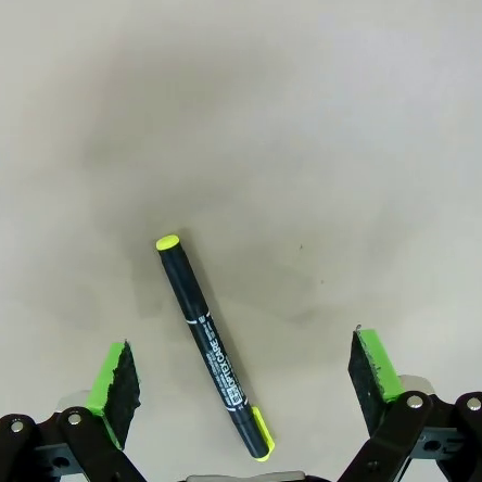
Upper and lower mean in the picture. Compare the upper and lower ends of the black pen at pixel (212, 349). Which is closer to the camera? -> upper
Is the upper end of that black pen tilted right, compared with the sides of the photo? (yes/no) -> no
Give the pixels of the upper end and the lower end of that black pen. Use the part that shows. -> (164, 236) and (265, 460)
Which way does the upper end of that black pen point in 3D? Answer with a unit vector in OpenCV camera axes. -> [-0.30, -0.88, -0.37]
